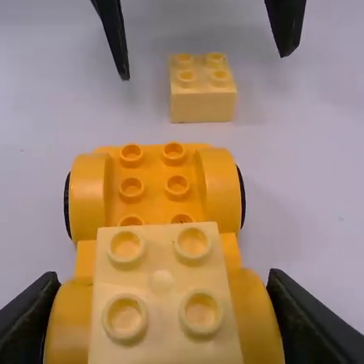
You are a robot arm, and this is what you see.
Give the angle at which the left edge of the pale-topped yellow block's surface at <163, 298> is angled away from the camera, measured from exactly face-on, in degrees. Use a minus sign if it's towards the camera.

0

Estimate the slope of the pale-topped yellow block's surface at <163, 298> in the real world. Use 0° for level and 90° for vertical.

1 degree

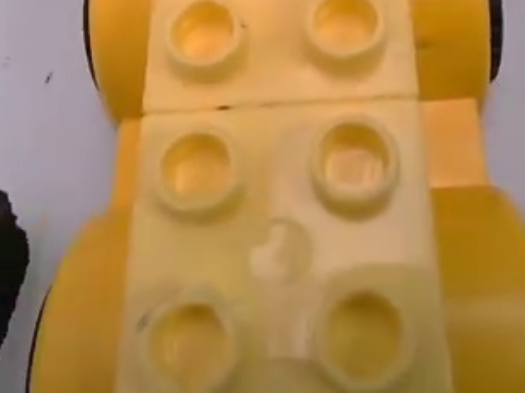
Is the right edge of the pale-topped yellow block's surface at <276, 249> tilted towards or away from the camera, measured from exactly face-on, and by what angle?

towards by 7 degrees

